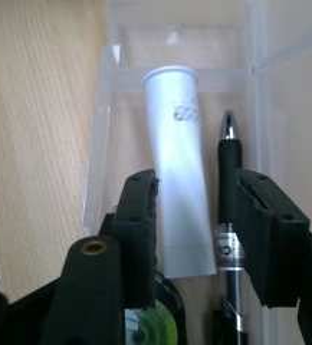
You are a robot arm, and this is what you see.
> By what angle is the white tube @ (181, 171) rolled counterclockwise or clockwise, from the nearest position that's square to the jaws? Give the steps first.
Ends: upper (170, 67); lower (193, 275)
Axis, lower to upper (right, down, forward): (-0.10, -0.99, 0.11)
Fingers: (0.04, -0.29, 0.95)
Result: CCW by 7°
